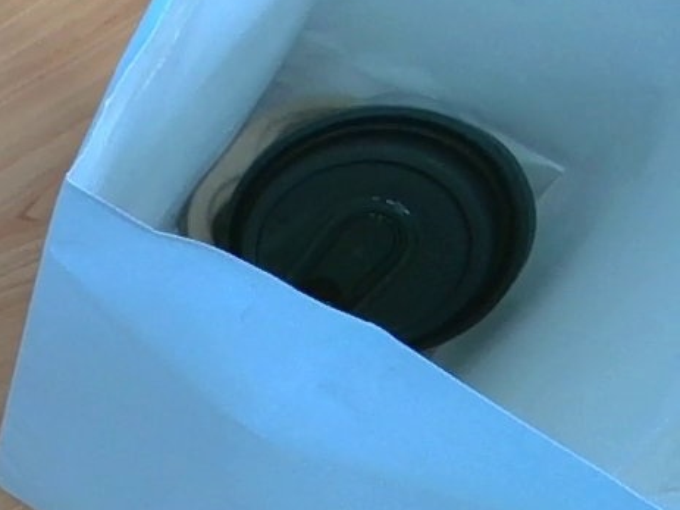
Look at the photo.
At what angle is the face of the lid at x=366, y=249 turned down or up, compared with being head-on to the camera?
15 deg down.

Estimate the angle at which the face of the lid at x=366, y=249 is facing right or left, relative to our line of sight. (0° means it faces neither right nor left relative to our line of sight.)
2 deg right.

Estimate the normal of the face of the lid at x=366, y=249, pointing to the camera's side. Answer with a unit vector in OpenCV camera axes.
(0.02, 0.25, -0.97)

